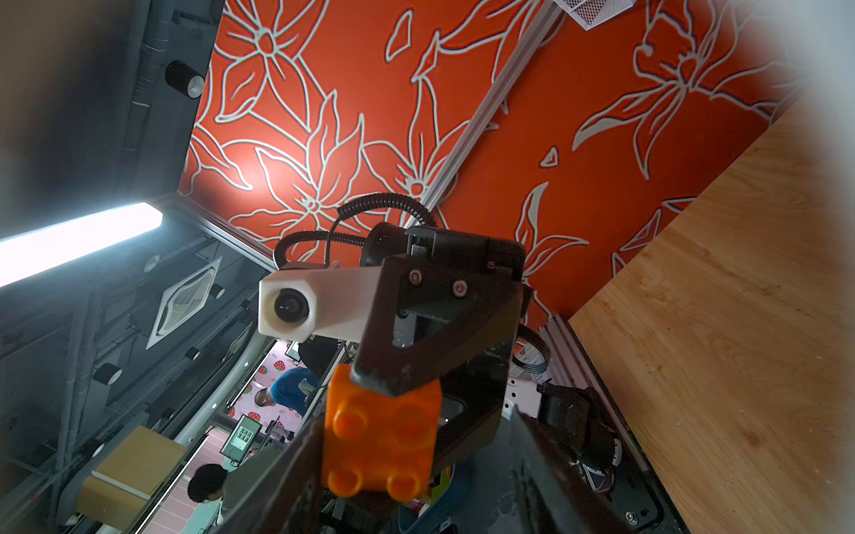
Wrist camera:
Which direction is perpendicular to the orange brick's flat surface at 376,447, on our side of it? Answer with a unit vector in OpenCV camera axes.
[0.03, -0.01, -1.00]
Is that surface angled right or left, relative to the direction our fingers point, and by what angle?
0°.
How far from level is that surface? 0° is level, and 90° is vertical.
80°.
